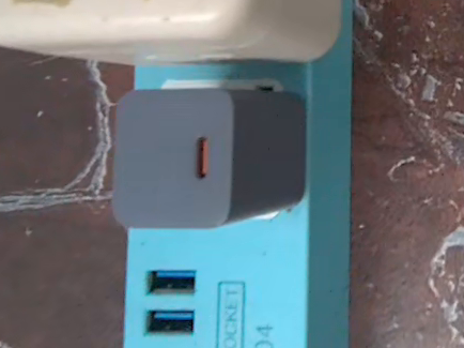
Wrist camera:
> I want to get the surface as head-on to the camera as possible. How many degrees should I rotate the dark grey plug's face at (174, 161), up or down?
Turn it up by 4°
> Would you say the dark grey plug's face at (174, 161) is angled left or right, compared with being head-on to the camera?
Left
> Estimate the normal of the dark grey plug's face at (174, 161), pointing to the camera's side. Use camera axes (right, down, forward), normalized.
[-0.47, 0.09, -0.88]
